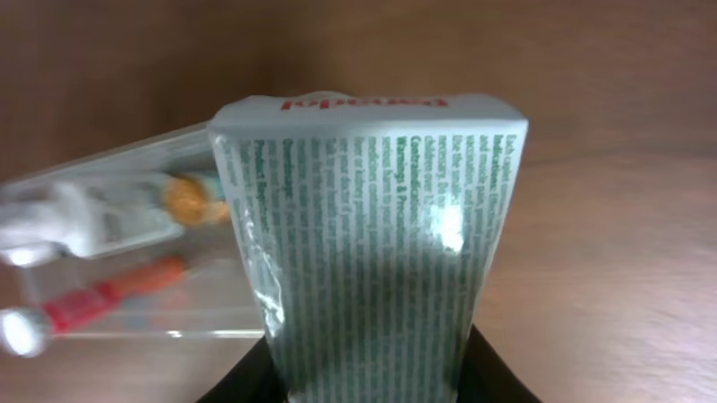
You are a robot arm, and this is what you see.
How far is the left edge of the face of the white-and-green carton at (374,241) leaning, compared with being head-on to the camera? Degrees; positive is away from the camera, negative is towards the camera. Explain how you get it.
Normal (right, down, forward): x=0.00, y=0.38, z=-0.93
Result: -3
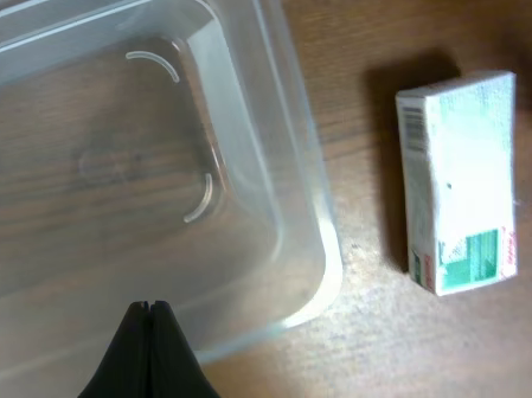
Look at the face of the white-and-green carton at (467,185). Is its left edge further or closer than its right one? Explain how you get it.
Normal (right, down, forward): x=0.36, y=0.26, z=-0.90
Result: closer
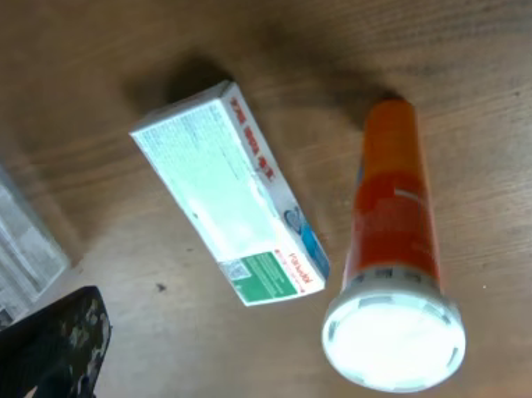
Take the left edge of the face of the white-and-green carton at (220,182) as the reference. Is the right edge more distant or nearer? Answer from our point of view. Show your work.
Normal (right, down, forward): x=-0.22, y=0.52, z=-0.83
Result: nearer
